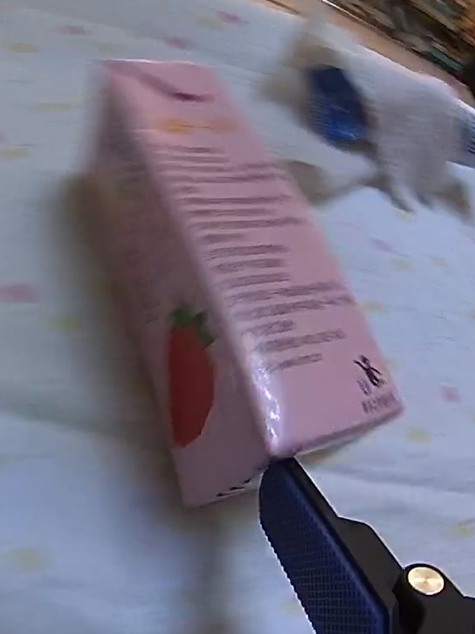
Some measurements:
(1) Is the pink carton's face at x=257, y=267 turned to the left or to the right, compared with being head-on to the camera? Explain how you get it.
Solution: Normal (right, down, forward): x=0.41, y=-0.46, z=-0.79
Result: To the right.
